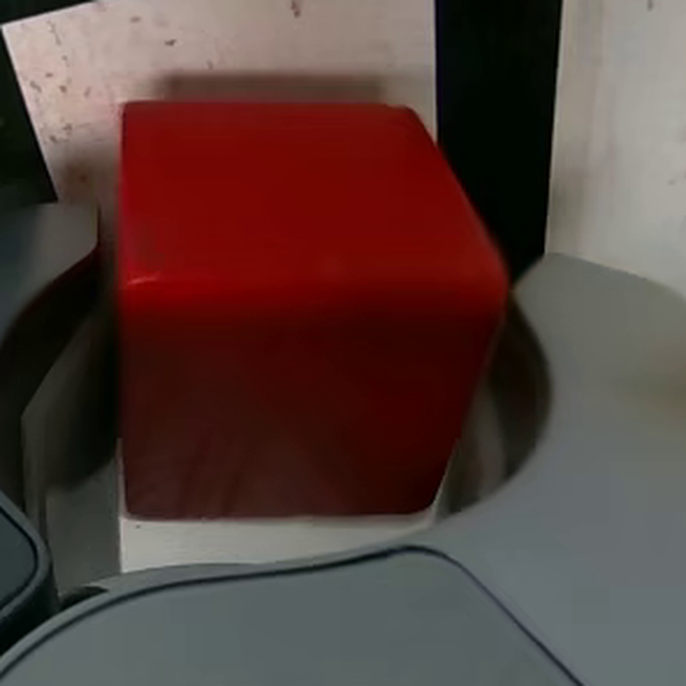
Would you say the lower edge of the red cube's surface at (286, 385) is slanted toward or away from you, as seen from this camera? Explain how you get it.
Normal (right, down, forward): x=0.16, y=0.63, z=-0.76
Result: away from me

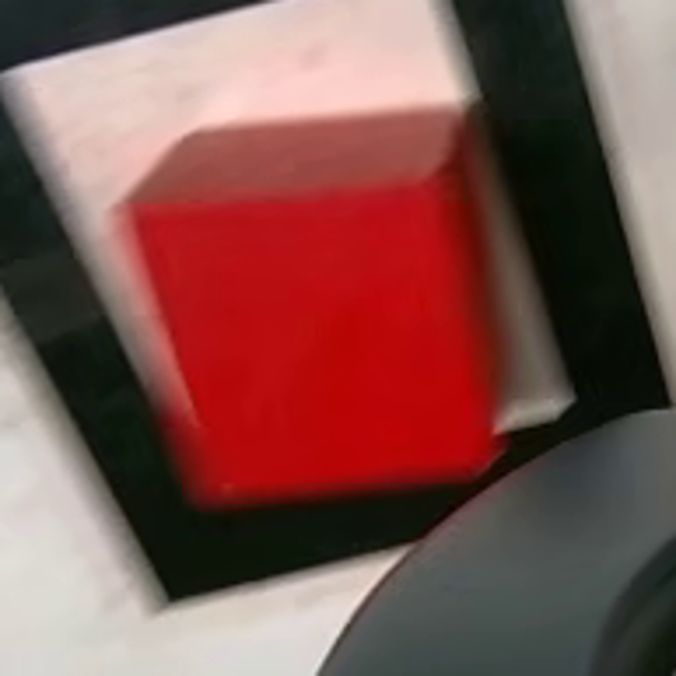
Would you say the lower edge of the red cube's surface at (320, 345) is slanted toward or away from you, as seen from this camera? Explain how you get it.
Normal (right, down, forward): x=-0.17, y=0.37, z=-0.91
Result: away from me

